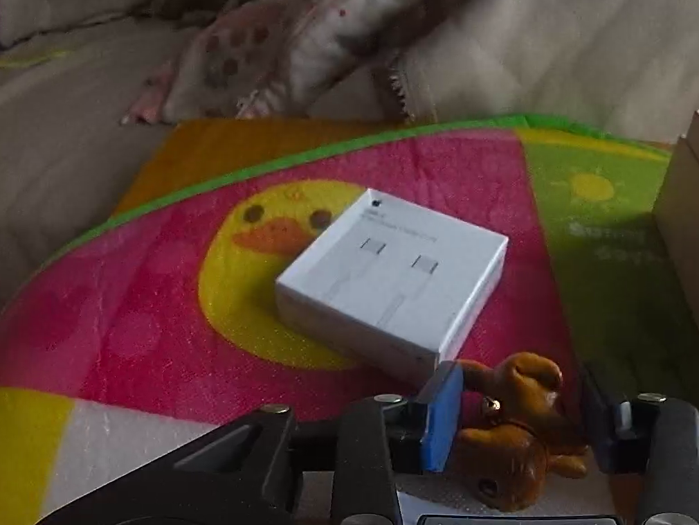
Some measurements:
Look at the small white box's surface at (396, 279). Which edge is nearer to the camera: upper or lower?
Lower
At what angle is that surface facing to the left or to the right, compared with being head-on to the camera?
Left by 1 degree
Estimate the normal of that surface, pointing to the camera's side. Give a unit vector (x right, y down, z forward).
[-0.07, -0.73, -0.68]
